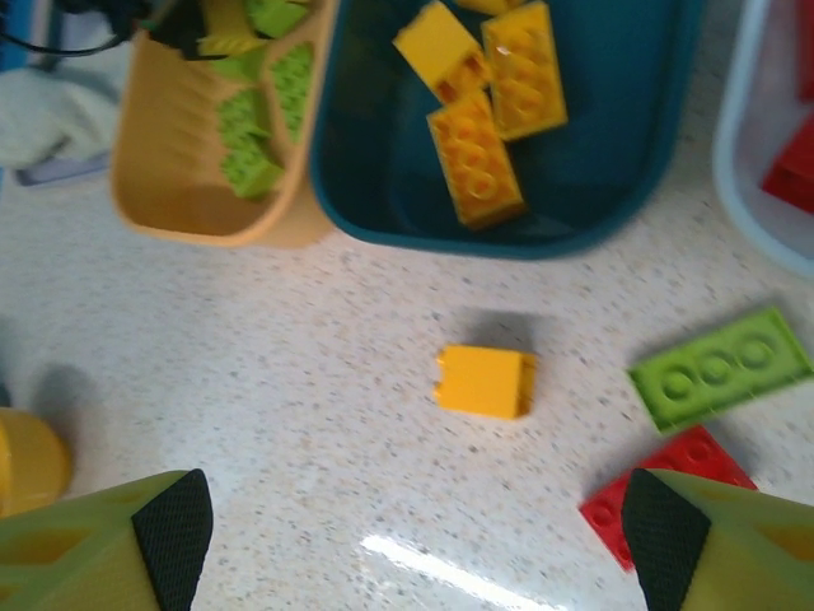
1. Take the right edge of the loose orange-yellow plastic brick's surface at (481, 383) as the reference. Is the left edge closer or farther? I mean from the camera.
farther
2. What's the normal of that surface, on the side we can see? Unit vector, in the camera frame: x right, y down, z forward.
[-0.45, -0.10, -0.89]
